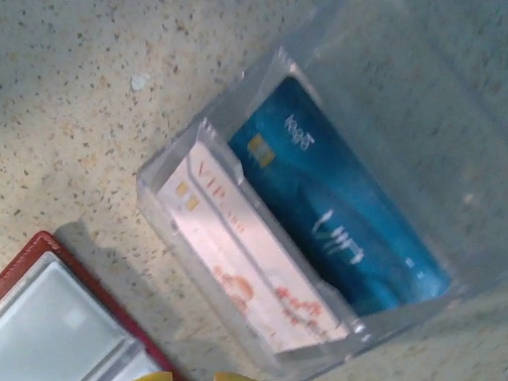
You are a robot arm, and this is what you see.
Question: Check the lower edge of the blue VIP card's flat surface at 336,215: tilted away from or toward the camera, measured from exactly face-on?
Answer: Away

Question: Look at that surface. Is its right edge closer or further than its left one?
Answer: Closer

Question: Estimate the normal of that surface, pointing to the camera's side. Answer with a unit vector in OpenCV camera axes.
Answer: [-0.37, 0.21, -0.90]

